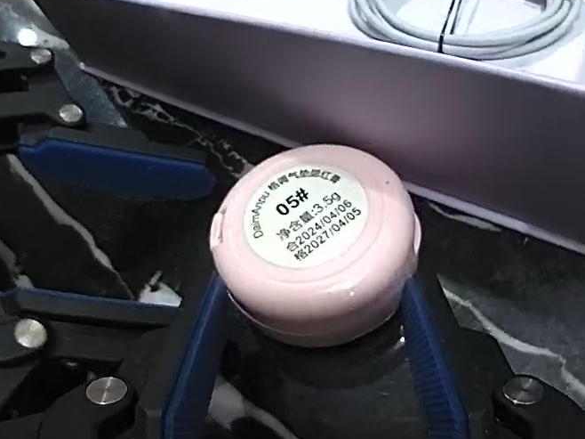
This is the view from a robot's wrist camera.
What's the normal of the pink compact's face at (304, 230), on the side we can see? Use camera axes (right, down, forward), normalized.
(-0.24, -0.51, -0.82)

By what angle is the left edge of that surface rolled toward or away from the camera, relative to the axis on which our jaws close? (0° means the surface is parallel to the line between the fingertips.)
away by 12 degrees

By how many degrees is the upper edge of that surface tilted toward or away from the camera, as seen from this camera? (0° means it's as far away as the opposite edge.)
away by 31 degrees

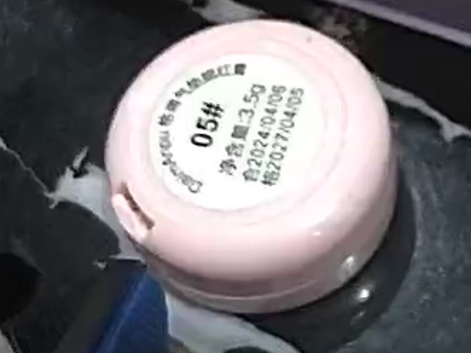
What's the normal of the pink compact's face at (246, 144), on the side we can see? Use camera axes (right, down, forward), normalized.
(-0.22, -0.44, -0.87)

